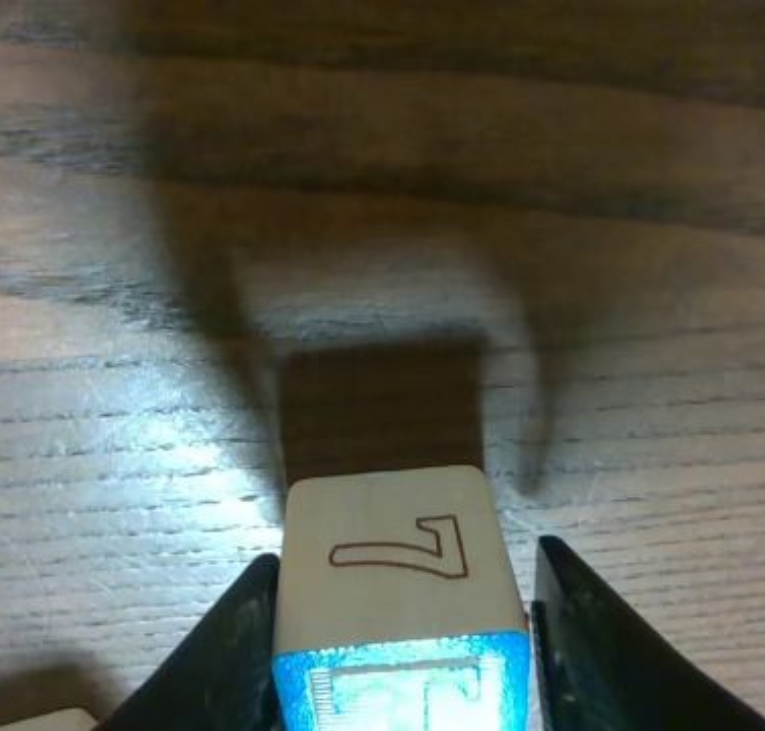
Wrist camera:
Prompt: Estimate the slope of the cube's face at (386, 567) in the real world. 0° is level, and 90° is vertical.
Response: 84°

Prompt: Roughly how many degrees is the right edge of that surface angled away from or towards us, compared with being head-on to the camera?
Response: 5° towards

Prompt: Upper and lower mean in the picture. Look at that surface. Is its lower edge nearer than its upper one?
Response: yes

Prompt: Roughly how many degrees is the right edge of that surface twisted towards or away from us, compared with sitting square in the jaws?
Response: 4° towards

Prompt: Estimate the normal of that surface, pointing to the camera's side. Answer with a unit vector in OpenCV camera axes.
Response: x=-0.07, y=-0.82, z=-0.57

